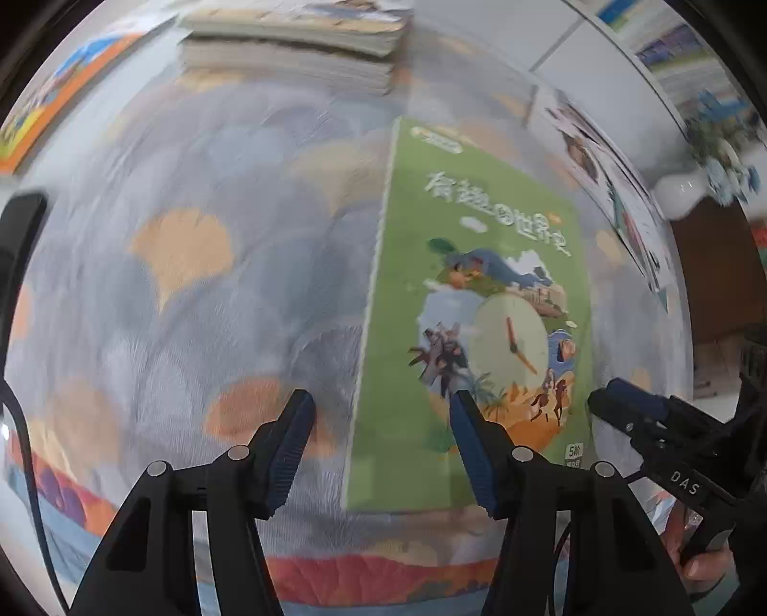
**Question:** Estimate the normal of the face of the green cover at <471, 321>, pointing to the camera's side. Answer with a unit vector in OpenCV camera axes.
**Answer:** [0.30, -0.26, -0.92]

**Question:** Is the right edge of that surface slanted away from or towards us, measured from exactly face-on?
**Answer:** Away

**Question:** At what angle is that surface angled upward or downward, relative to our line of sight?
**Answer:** Up by 15°

